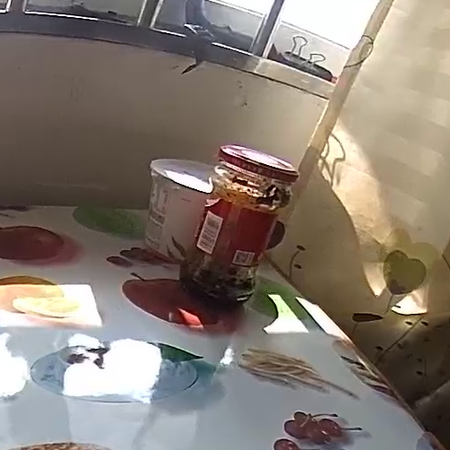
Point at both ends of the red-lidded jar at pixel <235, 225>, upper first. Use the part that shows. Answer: <261, 151> and <210, 299>
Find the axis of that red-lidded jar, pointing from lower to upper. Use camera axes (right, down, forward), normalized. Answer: x=0.29, y=-0.92, z=-0.28
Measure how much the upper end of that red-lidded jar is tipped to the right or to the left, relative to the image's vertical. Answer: to the right by 19°
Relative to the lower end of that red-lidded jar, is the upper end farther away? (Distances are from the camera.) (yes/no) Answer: no
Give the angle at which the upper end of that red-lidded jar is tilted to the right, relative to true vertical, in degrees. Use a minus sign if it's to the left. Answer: -1
